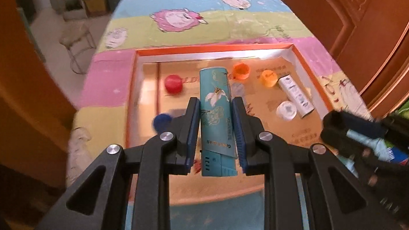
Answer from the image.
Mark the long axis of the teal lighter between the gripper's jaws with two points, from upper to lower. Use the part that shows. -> (214, 67) and (218, 176)
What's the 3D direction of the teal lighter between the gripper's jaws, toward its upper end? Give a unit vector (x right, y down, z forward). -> [-0.01, -0.95, 0.30]
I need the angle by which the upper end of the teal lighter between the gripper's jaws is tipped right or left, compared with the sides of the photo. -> left by 2 degrees
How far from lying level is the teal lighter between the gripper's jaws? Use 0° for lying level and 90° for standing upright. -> 10 degrees
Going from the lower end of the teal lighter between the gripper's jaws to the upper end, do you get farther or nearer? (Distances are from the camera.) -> farther
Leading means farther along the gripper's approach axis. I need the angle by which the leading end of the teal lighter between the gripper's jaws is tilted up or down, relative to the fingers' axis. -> up by 38 degrees
